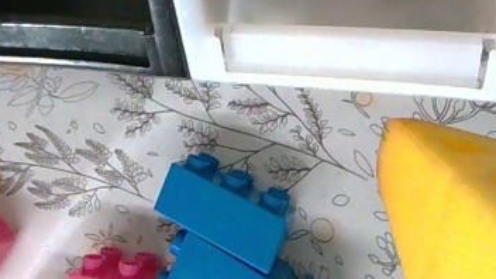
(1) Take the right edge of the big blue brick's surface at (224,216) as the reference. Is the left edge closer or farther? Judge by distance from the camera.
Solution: Farther
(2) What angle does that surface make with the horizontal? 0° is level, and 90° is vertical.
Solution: 1 deg
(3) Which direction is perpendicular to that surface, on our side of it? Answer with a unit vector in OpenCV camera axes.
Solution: [-0.20, 0.02, -0.98]
